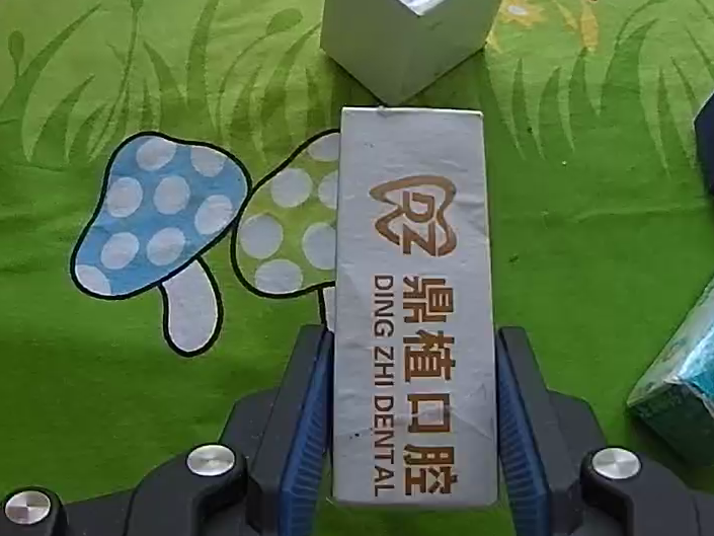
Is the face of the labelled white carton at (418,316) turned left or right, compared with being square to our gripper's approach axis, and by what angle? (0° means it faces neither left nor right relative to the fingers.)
4 degrees right
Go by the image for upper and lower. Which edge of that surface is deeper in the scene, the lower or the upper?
upper
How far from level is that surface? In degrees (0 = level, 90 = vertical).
8 degrees
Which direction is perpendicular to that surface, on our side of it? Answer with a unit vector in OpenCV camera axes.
x=-0.01, y=-0.24, z=-0.97
